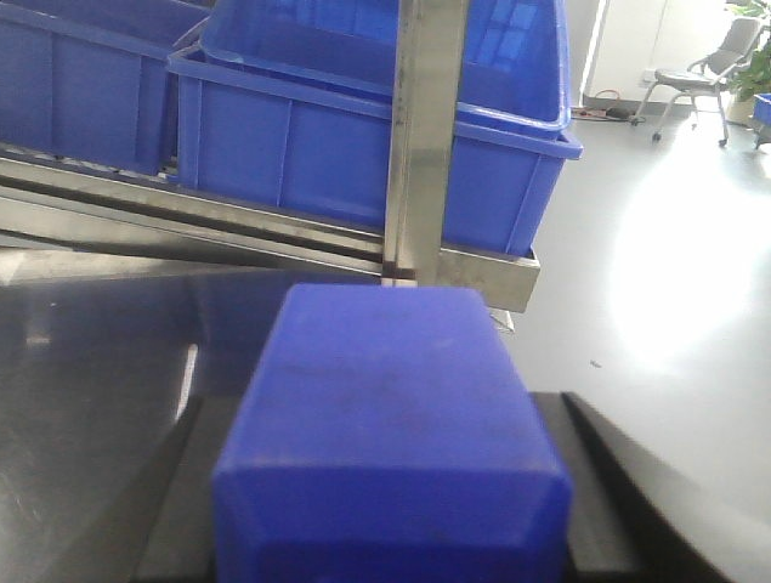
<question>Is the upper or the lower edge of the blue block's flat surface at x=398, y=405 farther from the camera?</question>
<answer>The upper edge</answer>
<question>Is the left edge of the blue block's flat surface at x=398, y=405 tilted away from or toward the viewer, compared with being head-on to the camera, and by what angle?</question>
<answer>4° toward the viewer</answer>
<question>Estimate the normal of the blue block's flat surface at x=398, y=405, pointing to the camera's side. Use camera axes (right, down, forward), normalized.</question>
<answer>(0.03, -0.92, -0.39)</answer>
